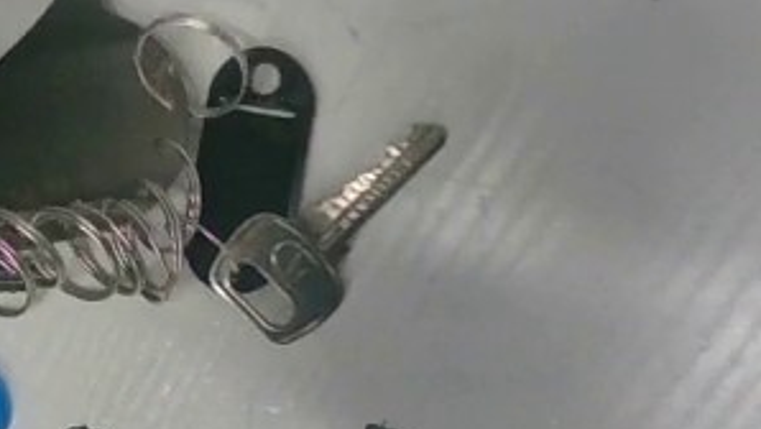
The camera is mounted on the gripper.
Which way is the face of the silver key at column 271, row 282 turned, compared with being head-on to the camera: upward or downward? Down
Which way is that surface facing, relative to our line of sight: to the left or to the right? Left
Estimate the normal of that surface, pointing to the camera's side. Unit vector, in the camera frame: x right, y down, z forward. x=-0.25, y=0.13, z=-0.96
